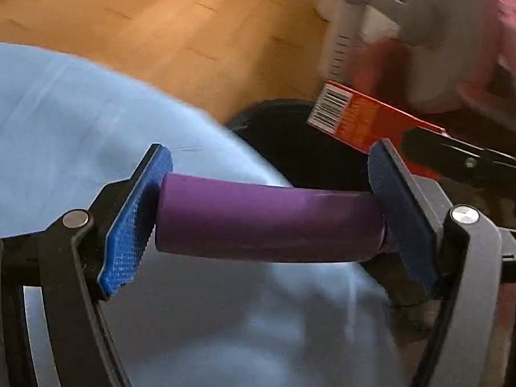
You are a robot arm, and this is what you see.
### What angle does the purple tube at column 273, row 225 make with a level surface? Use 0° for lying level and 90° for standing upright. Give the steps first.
Ends: right column 389, row 229; left column 157, row 209
Axis, left to right (right, down, forward): (0.99, 0.11, 0.08)
Up: (0.26, -0.43, -0.87)
Result: 8 degrees

